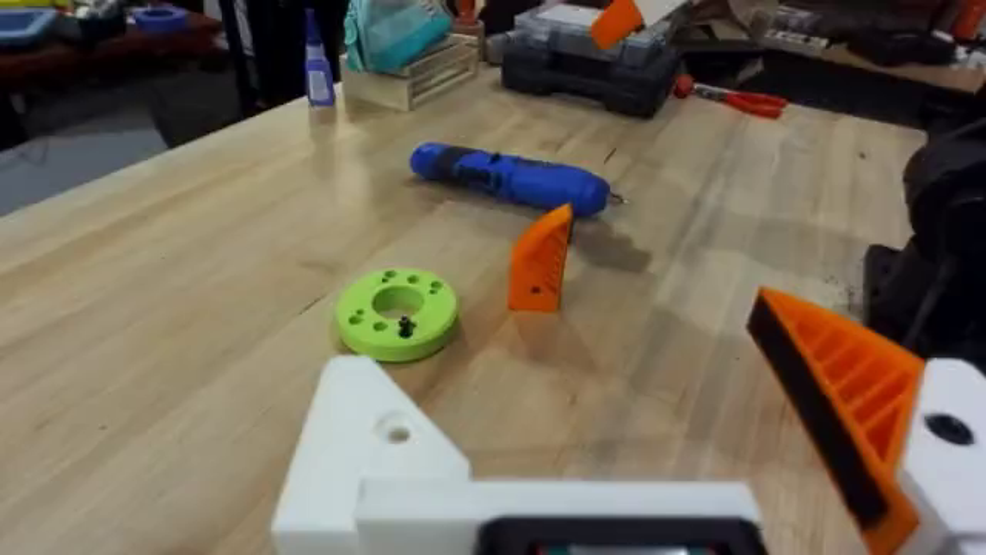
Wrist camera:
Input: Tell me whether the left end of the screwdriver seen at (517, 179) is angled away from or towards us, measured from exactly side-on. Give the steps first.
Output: Ends: left (410, 157); right (624, 200)
Axis, right to left (right, down, forward): [-0.92, -0.24, 0.30]
Result: away
